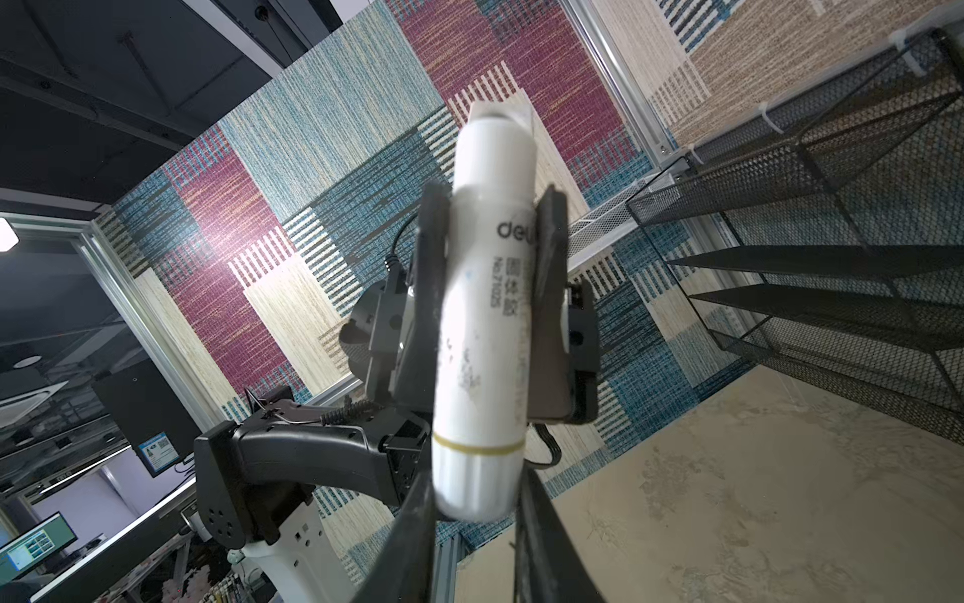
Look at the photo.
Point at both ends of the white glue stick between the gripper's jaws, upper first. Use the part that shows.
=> (500, 102) and (473, 521)
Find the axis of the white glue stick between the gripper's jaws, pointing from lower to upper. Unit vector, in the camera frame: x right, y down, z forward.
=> x=0.07, y=-1.00, z=0.05
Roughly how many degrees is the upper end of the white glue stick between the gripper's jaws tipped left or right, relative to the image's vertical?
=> Right by 4 deg.
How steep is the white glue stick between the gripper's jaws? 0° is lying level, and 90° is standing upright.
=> 52 deg.
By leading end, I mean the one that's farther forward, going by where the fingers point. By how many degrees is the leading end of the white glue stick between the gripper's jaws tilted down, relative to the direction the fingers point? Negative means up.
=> -60
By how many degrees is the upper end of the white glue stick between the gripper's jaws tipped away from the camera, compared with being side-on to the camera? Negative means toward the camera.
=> 2
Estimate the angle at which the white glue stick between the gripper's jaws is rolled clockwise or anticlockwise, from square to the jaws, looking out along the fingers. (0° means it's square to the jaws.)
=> Clockwise by 5 deg.
